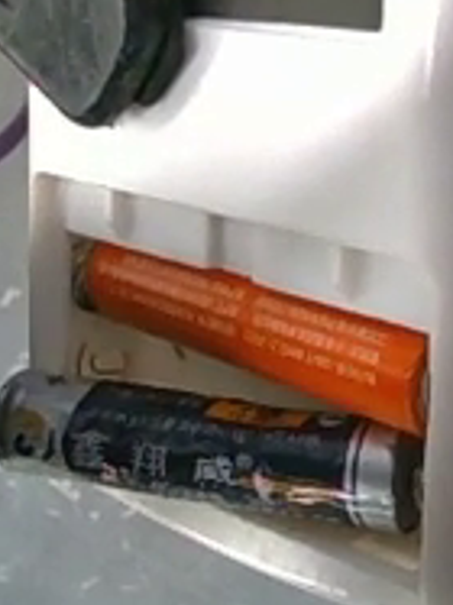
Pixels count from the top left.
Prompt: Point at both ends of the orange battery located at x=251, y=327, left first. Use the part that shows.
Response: x=67, y=263 and x=435, y=390

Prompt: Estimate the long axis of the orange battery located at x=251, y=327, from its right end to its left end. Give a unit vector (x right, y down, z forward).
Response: [-0.70, -0.23, 0.67]

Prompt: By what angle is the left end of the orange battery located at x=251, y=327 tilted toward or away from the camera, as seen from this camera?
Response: 42 degrees away from the camera.

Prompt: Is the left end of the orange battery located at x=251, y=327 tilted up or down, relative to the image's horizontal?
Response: Up.

